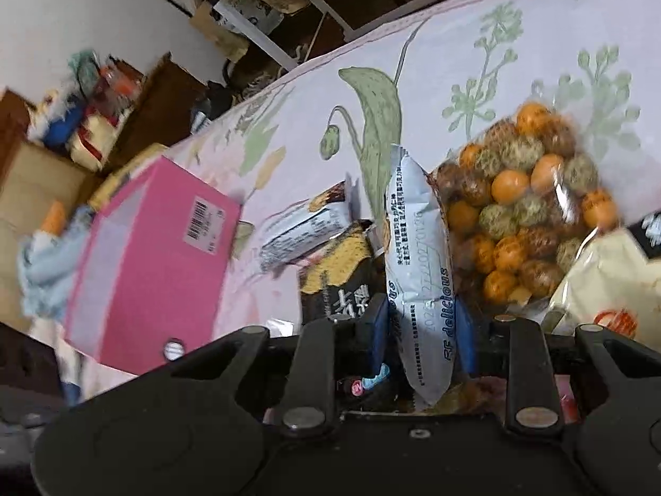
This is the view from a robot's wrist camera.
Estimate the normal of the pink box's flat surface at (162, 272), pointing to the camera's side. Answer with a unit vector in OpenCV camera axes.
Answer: x=0.72, y=-0.14, z=-0.68
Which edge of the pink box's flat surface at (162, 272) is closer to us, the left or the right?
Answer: left
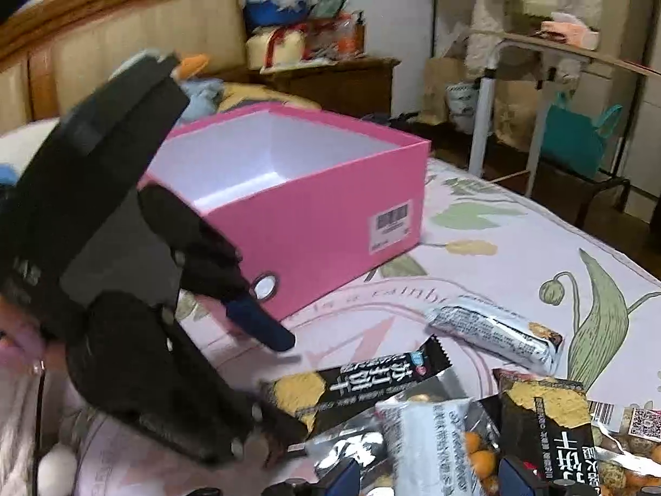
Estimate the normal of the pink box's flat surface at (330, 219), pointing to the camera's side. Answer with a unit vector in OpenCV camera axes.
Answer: x=0.61, y=0.39, z=-0.69
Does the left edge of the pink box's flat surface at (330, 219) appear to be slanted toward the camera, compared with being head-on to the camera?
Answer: yes
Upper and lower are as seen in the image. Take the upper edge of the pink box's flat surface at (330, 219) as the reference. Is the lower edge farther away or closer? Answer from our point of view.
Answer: farther away
